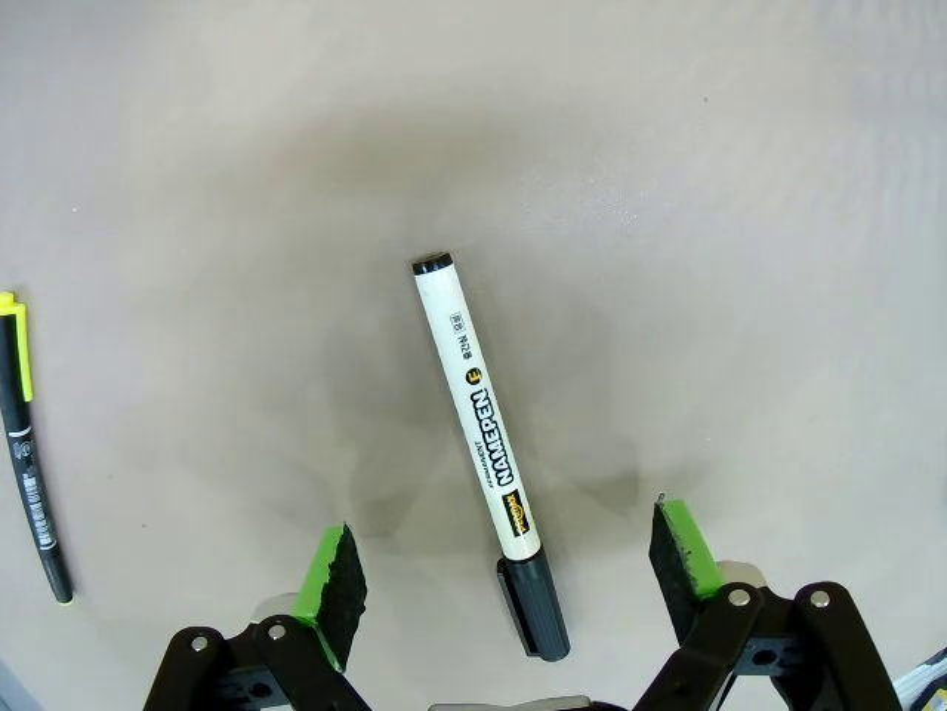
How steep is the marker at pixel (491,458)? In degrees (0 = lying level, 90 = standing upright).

4°

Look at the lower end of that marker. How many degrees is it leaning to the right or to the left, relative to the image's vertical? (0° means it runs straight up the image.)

16° to the right

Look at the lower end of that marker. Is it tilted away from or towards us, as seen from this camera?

away from us

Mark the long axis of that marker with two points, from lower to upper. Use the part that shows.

(551,661) and (432,255)

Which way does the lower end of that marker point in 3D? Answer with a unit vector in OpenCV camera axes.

(0.27, 0.94, 0.23)

